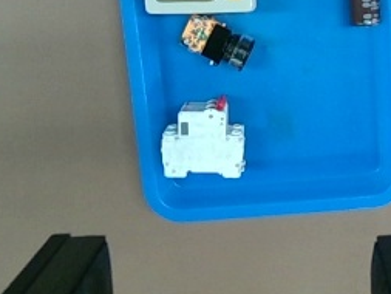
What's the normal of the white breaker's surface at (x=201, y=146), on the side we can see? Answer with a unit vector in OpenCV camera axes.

[-0.14, 0.31, -0.94]

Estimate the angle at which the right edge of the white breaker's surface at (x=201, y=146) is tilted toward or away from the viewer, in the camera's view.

8 degrees toward

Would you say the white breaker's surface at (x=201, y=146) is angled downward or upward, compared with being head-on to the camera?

down

